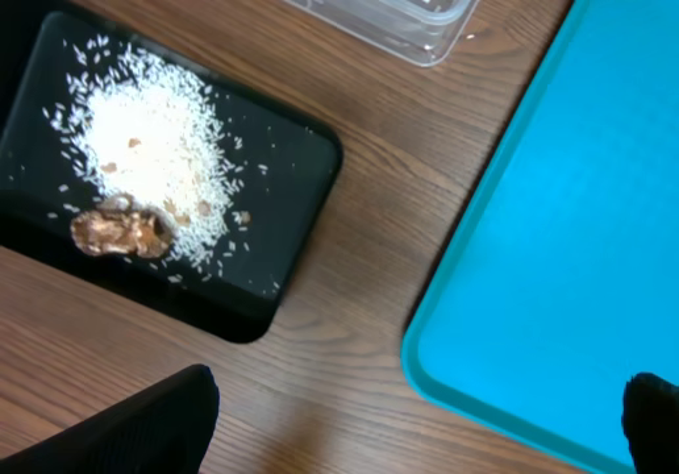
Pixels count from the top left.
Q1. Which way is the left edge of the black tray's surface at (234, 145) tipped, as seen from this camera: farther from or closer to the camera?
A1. Farther from the camera

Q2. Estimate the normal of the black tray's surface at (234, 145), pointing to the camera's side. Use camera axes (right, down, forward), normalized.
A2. [-0.13, 0.15, -0.98]

